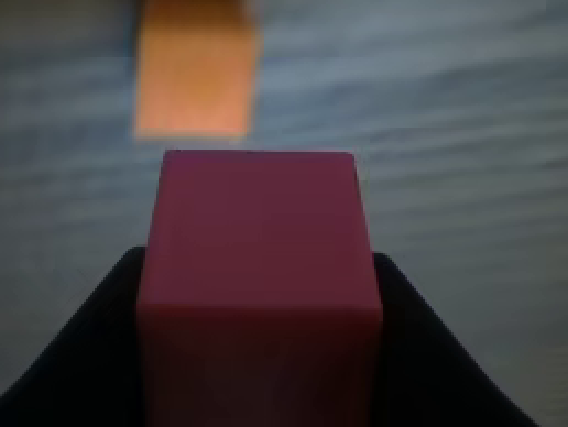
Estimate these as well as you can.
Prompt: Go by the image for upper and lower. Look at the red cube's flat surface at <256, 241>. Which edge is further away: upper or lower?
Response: Upper

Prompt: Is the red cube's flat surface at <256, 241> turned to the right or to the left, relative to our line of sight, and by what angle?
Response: Right by 3°

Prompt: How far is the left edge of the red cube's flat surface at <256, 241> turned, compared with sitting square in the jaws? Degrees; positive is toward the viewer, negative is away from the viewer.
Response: 3

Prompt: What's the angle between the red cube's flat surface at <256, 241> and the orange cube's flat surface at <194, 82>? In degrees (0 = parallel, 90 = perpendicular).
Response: 71°

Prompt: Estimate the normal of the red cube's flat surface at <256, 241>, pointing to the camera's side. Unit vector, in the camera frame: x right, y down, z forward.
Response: [0.06, -0.69, -0.72]

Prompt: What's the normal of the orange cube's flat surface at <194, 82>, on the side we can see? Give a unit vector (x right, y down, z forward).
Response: [0.13, 0.46, -0.88]

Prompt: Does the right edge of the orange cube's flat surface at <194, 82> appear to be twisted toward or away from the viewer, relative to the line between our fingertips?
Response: Away

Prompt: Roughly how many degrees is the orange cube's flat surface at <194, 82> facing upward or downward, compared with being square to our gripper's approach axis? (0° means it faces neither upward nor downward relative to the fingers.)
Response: Up by 13°

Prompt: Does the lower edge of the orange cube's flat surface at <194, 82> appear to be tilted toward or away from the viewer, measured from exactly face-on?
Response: Away

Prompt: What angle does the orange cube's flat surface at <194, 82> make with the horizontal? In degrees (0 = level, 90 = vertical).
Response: 7°

